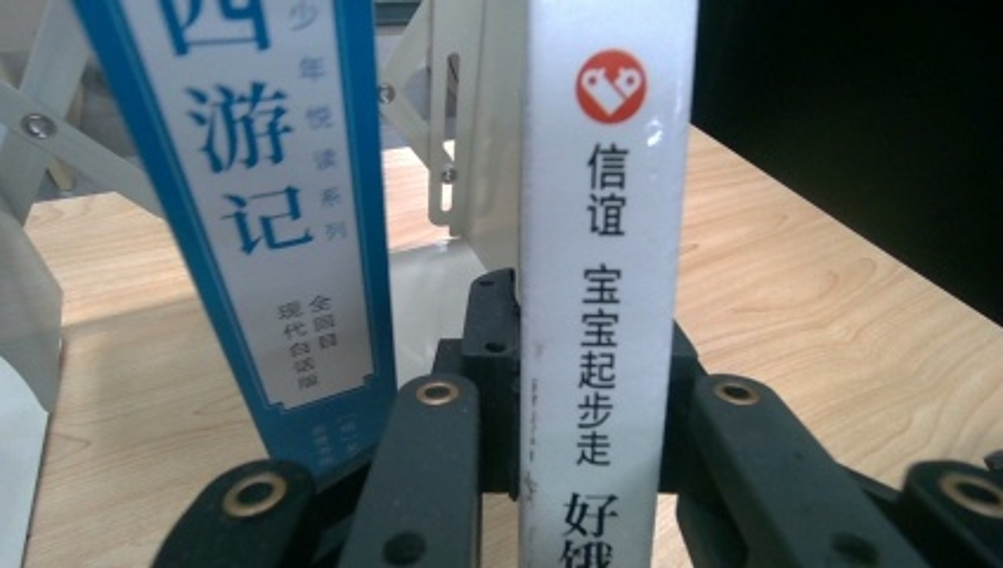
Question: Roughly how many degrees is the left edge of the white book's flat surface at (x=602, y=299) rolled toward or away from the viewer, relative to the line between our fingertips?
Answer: 0 degrees

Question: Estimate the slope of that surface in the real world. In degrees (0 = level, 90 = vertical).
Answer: 61 degrees

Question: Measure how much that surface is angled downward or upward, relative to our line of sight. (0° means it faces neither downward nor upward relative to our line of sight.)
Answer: 16 degrees down

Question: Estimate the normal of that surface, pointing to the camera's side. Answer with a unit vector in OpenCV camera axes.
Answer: x=0.00, y=0.24, z=-0.97

